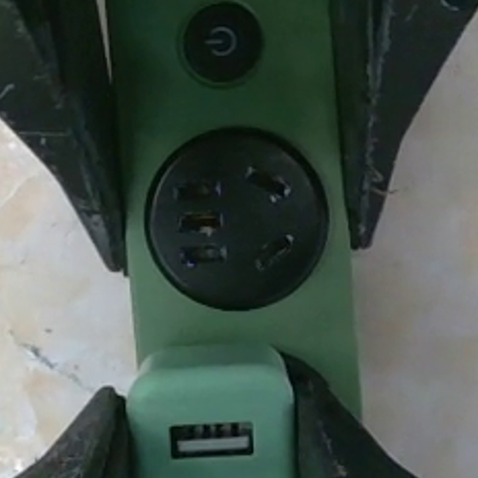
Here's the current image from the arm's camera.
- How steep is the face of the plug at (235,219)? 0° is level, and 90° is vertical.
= 2°
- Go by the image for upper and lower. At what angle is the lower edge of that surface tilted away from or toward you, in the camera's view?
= 1° away
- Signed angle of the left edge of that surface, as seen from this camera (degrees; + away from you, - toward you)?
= -2
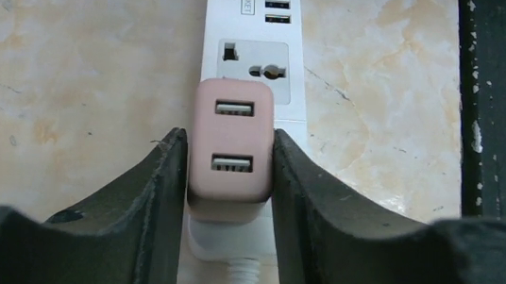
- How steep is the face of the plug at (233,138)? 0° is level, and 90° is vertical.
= 4°
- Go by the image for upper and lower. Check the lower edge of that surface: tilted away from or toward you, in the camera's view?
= toward
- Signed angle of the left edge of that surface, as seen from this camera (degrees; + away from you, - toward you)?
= -5
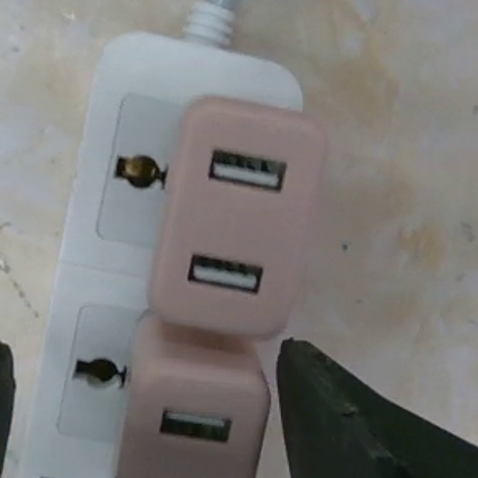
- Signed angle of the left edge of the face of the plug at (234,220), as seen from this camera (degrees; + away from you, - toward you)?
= -4
